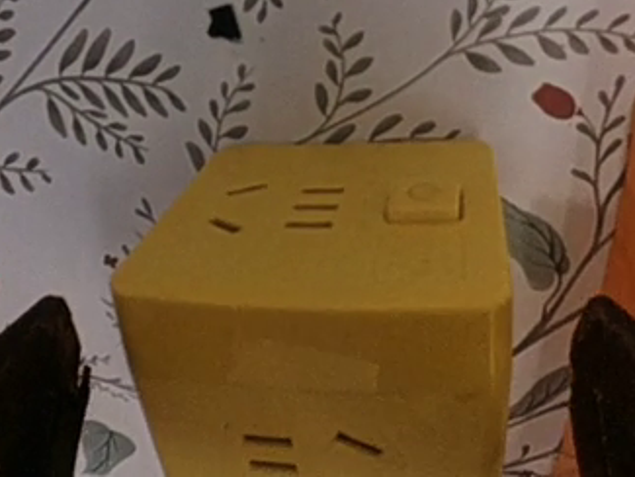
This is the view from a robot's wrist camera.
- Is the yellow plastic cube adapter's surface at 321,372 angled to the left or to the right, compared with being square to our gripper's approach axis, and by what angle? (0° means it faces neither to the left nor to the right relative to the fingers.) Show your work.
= Normal (right, down, forward): x=-0.19, y=0.48, z=-0.85
Fingers: x=0.01, y=-0.71, z=0.70
Result: 10 degrees to the left
